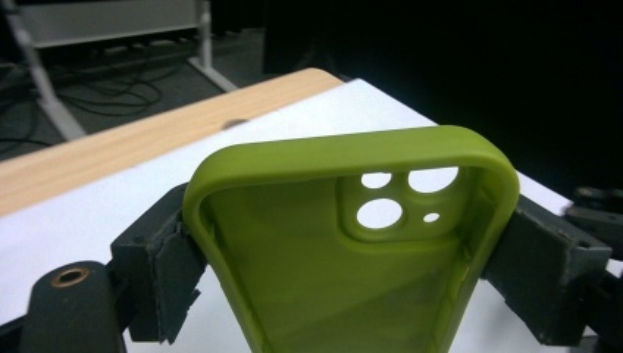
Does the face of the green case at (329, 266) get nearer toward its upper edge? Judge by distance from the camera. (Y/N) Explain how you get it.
Normal (right, down, forward): x=0.03, y=0.54, z=-0.84
Result: Y
